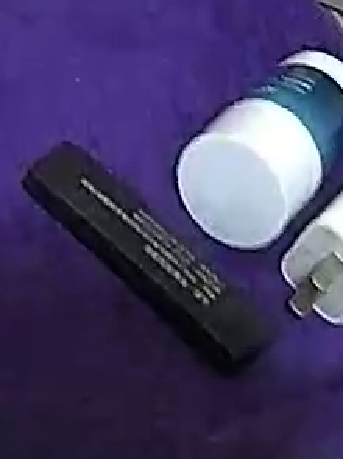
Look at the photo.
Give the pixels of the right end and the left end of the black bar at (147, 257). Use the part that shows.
(252, 363) and (39, 155)
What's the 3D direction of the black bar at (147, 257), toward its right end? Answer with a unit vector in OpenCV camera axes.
x=0.73, y=0.68, z=-0.12
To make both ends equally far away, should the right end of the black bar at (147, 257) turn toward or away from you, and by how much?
turn it away from me by 7 degrees
